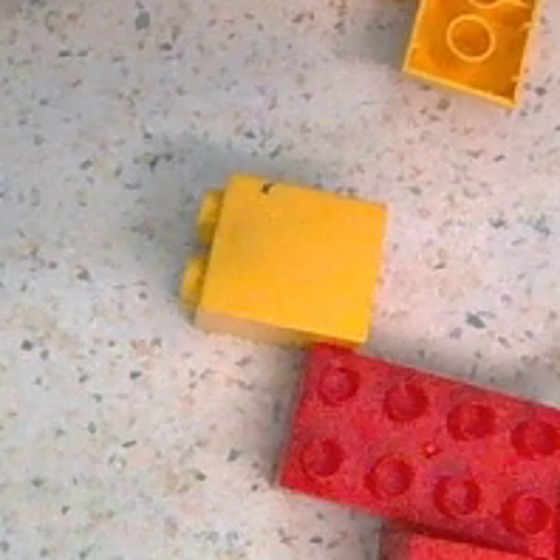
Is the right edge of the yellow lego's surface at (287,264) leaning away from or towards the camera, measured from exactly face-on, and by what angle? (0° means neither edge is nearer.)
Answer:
6° away
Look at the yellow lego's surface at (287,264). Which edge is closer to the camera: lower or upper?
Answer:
lower
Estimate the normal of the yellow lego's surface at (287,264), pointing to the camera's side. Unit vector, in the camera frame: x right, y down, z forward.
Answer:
x=0.09, y=-0.15, z=-0.98
